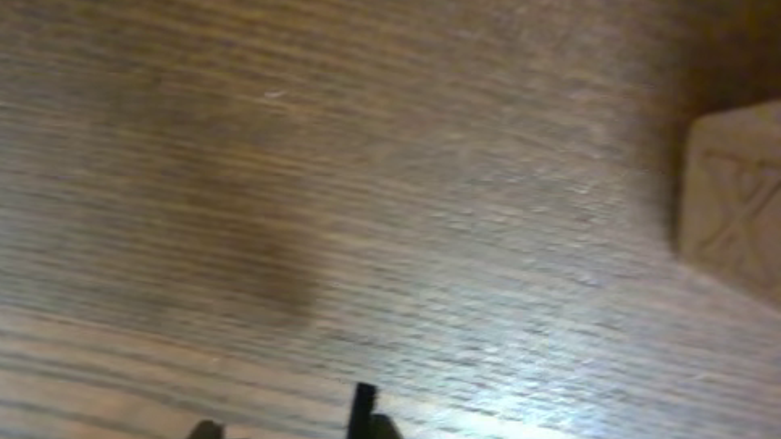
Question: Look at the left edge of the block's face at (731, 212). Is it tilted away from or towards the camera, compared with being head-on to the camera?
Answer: away

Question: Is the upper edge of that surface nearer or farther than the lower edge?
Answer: nearer

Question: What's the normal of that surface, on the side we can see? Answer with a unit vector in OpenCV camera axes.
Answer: x=-0.98, y=0.17, z=-0.14

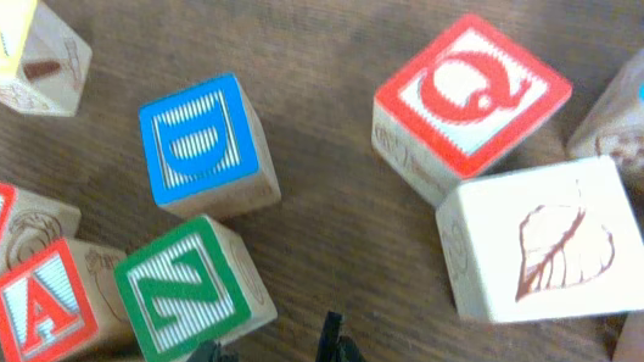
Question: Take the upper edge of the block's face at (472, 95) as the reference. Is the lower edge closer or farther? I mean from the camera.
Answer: closer

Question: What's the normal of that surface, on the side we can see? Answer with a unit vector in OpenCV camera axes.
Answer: x=-0.13, y=-0.27, z=-0.95

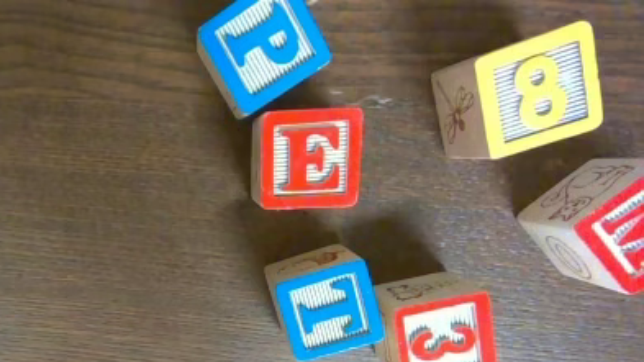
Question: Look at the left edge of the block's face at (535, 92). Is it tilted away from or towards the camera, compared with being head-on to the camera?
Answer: towards

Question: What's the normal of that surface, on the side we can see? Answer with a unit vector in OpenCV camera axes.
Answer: x=0.20, y=0.07, z=-0.98

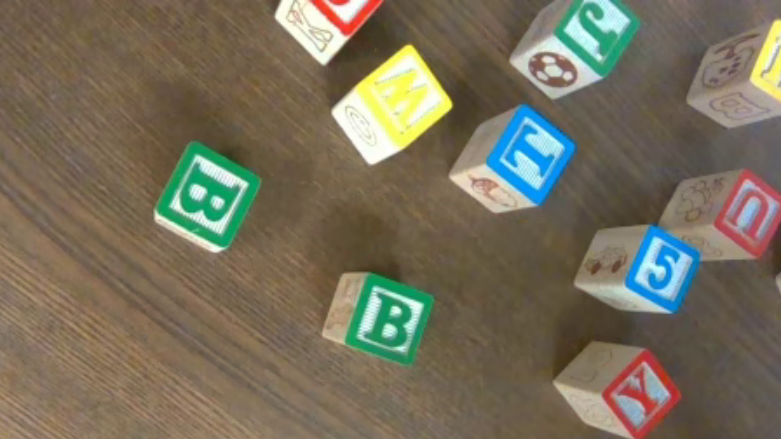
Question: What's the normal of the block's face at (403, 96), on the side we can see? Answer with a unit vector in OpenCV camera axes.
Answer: x=0.34, y=-0.09, z=-0.94

